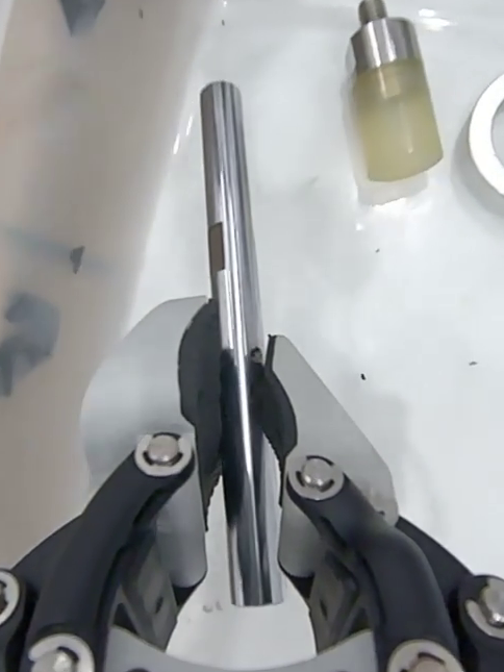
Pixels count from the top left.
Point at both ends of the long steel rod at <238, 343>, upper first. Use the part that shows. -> <222, 81> and <254, 605>
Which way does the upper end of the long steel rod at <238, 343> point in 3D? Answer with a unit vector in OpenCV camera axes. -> x=-0.07, y=-0.99, z=0.11
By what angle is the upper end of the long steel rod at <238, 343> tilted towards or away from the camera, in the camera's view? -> 7 degrees away from the camera
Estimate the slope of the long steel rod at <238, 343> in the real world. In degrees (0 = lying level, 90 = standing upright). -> 4 degrees
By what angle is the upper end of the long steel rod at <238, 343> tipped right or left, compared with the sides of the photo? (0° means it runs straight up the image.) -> 4 degrees left
